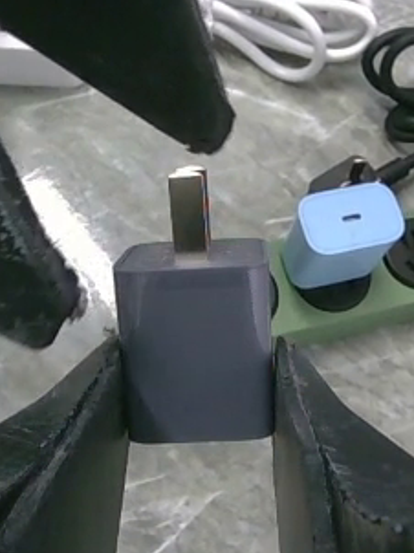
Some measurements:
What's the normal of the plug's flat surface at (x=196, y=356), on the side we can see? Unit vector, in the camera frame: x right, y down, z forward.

(-0.05, 0.25, -0.97)

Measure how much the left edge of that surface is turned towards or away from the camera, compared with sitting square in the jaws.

0 degrees

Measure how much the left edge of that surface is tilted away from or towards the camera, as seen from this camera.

away by 4 degrees

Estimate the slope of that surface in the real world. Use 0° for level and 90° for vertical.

37 degrees

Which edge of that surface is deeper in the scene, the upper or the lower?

lower

